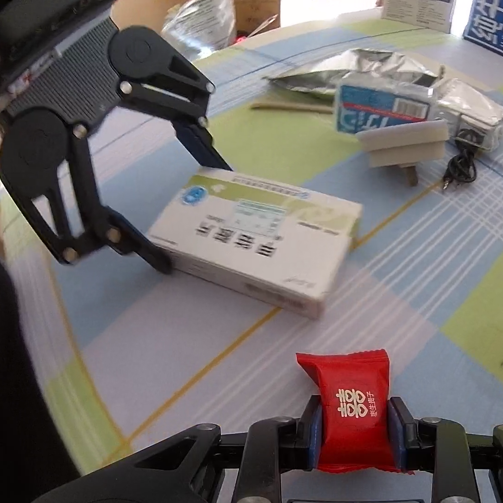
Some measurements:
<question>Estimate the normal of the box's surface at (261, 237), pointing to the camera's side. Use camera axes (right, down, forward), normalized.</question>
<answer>(-0.20, -0.53, -0.83)</answer>
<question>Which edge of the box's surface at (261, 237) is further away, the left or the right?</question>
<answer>the left edge</answer>
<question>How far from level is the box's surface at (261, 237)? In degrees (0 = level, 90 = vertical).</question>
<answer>5 degrees</answer>
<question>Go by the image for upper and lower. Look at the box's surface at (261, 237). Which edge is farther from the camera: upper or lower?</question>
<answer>the upper edge</answer>
